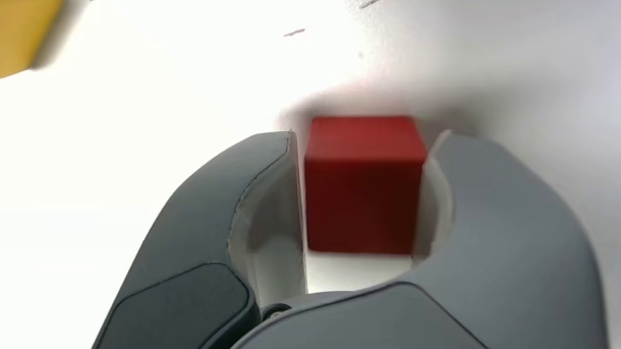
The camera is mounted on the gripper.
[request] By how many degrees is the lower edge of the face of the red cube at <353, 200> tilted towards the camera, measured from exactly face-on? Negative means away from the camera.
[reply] -23
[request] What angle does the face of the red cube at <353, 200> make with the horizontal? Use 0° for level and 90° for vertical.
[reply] 10°
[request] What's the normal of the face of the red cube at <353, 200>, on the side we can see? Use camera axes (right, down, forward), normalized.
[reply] [-0.15, 0.33, -0.93]
